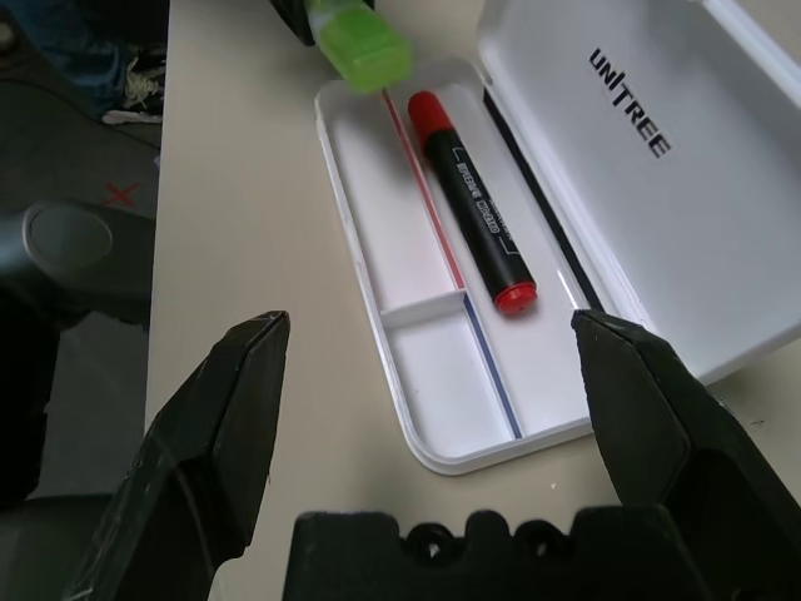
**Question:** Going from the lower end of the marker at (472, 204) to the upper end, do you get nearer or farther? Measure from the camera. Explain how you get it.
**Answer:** Ends: upper (419, 92); lower (521, 312)
Axis, lower to upper (right, down, forward): x=-0.29, y=-0.85, z=0.44
Result: farther

